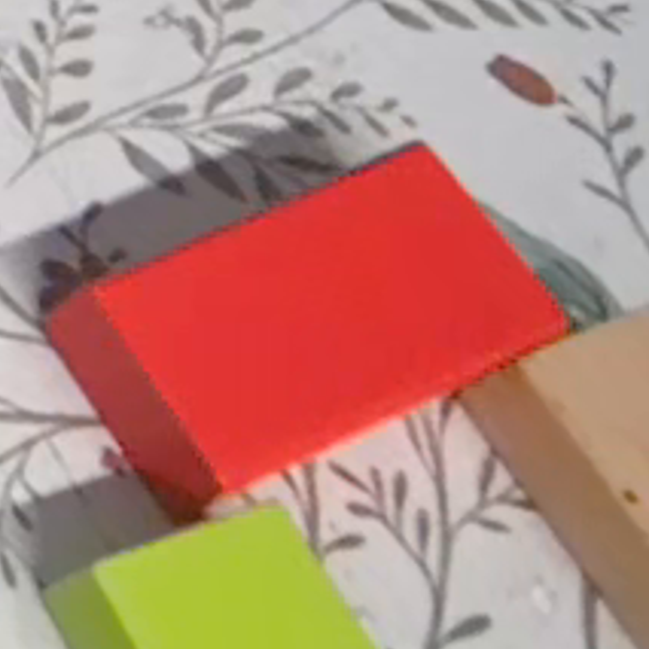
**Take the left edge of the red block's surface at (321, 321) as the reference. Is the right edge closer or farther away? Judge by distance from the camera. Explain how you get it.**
Normal (right, down, forward): x=0.50, y=-0.35, z=-0.79
Result: Farther away

